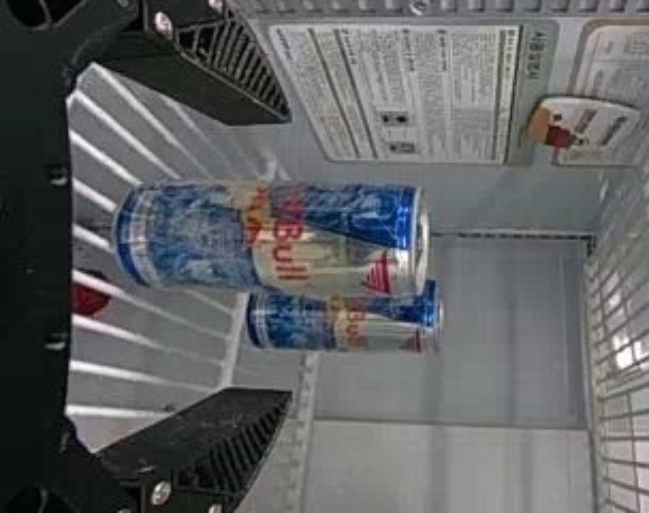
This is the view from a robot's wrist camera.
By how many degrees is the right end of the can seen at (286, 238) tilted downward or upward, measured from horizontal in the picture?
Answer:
downward by 1°
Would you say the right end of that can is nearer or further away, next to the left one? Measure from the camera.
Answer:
nearer
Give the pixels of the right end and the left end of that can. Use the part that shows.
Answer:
(427, 242) and (114, 234)
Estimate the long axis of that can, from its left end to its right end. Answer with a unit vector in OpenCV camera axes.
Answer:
(0.94, 0.03, -0.35)
